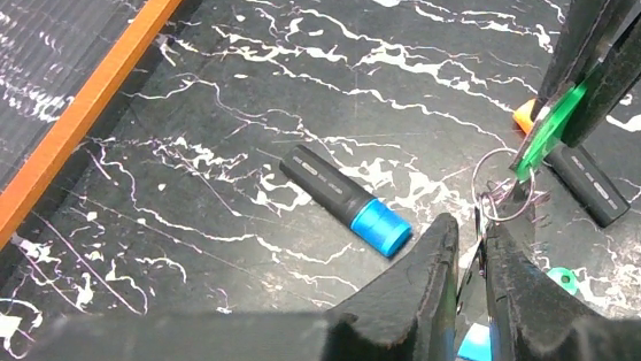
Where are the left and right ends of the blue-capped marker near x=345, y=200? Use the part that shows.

x=286, y=153 and x=401, y=246

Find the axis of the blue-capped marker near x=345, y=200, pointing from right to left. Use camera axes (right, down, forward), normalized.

(-0.67, -0.57, 0.48)

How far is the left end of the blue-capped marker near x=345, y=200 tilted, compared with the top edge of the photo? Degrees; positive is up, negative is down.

39

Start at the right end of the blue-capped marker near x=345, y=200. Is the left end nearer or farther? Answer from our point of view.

Farther.

